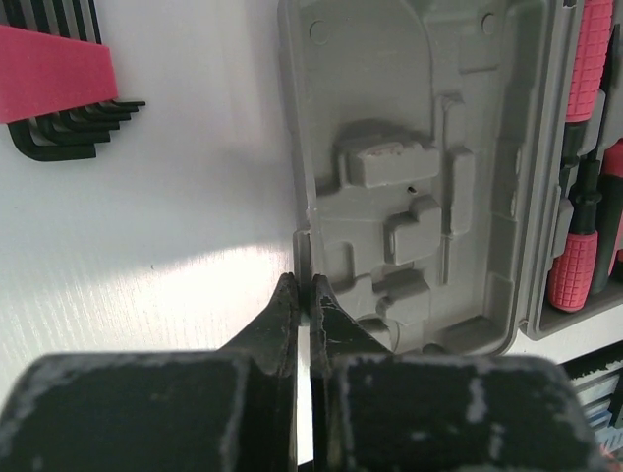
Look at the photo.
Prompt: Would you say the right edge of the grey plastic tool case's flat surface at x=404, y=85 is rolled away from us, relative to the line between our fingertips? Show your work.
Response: Normal (right, down, forward): [0.37, 0.33, -0.87]
Line between the fingertips: [1.00, -0.01, 0.00]
Result: yes

